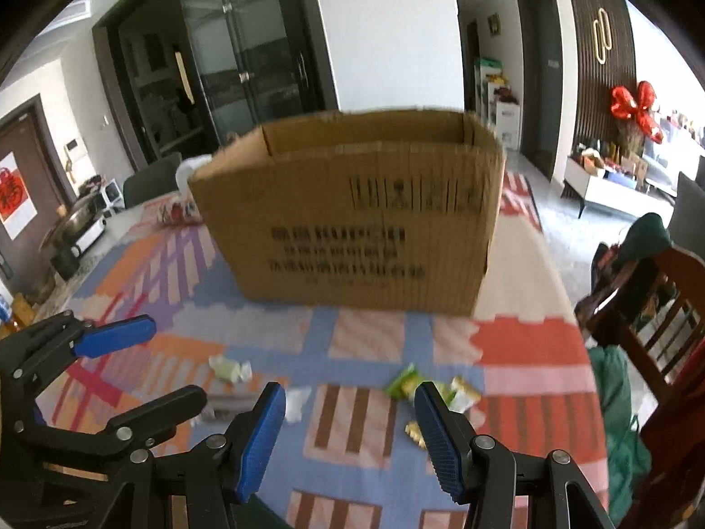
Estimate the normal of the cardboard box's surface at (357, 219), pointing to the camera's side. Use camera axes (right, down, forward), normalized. x=-0.22, y=0.67, z=-0.71
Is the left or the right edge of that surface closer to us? Right.
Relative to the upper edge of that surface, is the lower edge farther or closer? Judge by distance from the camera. Farther.
